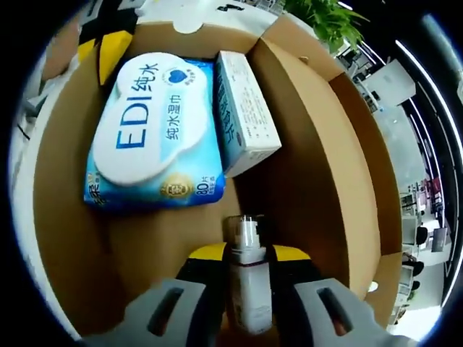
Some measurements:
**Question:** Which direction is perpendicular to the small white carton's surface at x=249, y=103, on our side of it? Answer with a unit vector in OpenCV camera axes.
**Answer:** (0.29, -0.30, -0.91)

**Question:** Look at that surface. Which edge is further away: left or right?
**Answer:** Right.

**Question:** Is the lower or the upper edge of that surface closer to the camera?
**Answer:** Lower.

